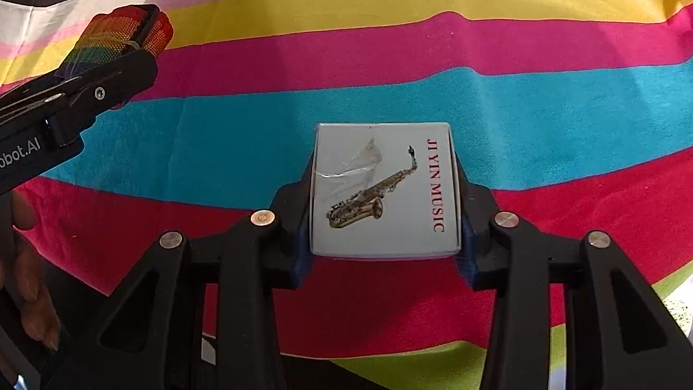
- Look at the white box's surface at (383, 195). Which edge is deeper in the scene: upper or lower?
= Upper.
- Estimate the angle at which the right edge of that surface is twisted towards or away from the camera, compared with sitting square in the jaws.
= 3 deg towards.
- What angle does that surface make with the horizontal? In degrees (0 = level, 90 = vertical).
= 0 deg.
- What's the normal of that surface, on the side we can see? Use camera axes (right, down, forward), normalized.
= (-0.14, -0.27, -0.95)
